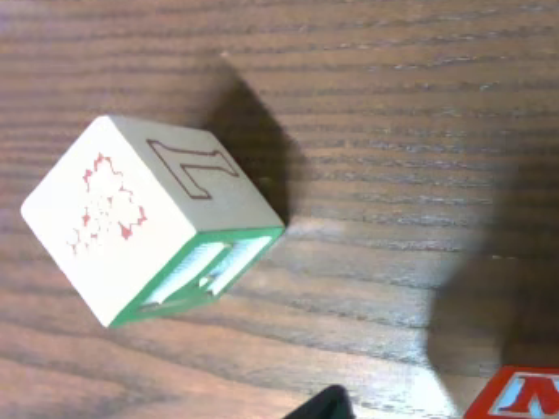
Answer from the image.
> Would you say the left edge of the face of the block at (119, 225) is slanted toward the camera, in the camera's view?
Nope.
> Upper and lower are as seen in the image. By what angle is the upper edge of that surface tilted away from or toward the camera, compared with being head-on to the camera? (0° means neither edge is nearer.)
Toward by 4 degrees.
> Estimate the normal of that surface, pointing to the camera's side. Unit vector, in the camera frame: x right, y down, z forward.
[-0.59, 0.02, -0.81]
